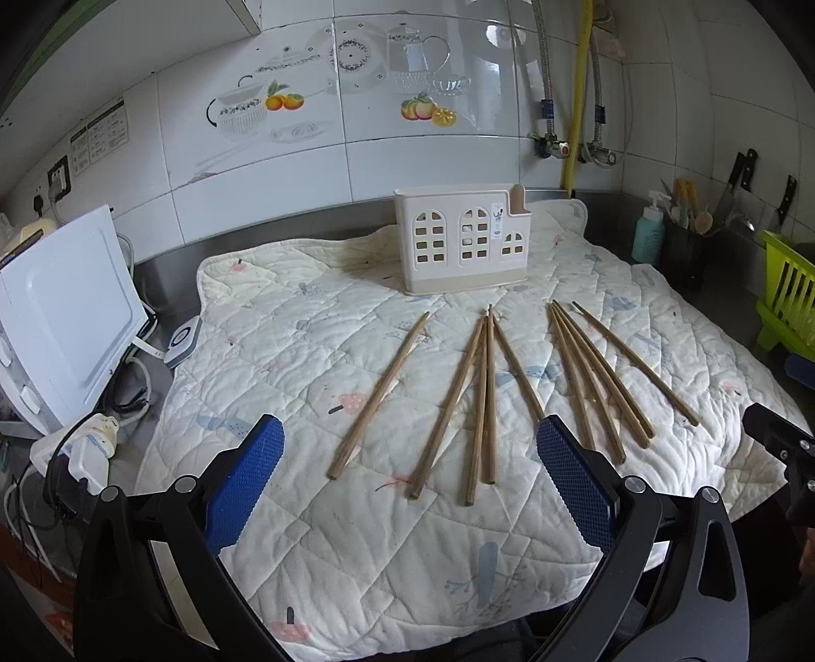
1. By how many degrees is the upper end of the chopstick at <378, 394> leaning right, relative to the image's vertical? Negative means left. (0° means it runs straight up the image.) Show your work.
Ends: upper <427, 310>; lower <329, 478>
Result: 30
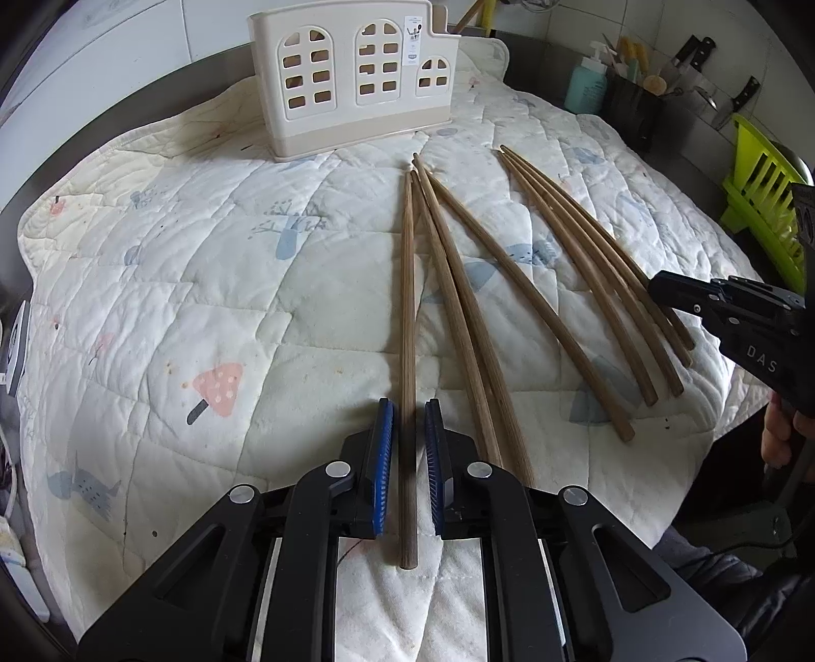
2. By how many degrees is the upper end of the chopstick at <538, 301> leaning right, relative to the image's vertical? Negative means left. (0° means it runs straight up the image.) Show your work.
Ends: upper <427, 176>; lower <629, 440>
Result: -38
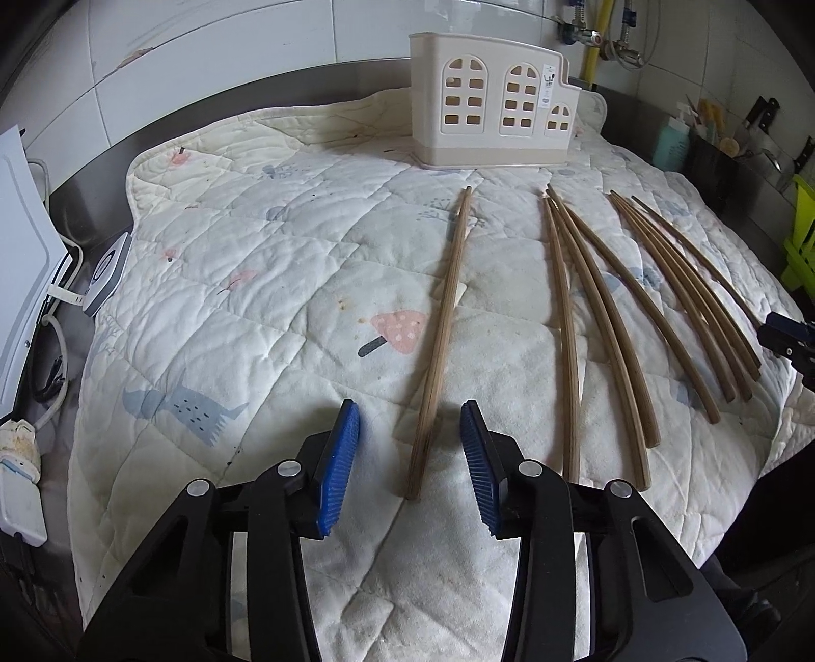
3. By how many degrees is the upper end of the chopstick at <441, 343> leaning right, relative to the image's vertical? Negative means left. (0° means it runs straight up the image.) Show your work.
Ends: upper <467, 186>; lower <409, 499>
Result: 10
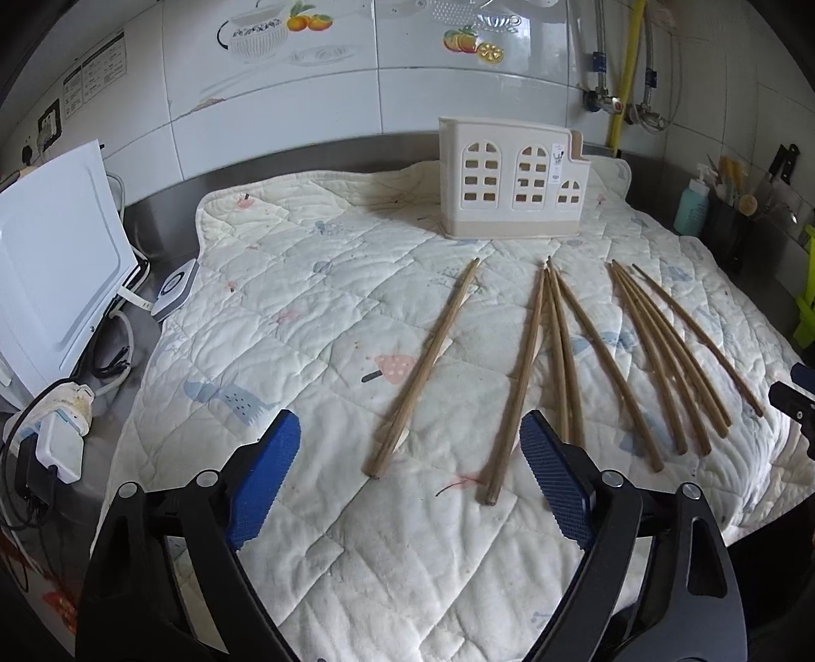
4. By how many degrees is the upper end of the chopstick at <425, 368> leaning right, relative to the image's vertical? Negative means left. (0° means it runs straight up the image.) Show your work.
Ends: upper <476, 258>; lower <371, 477>
Result: 26
